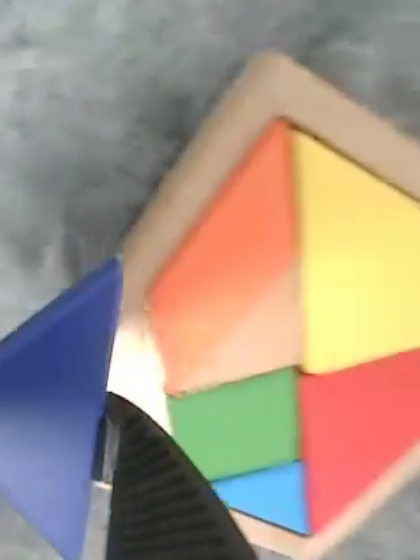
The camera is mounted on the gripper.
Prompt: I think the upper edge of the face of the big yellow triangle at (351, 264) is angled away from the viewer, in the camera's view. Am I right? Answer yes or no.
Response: No

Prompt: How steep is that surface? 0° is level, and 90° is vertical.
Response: 1 degree

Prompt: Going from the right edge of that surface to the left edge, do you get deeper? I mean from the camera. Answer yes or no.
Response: No

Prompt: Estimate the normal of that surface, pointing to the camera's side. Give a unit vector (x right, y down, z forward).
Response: x=0.31, y=0.43, z=-0.85

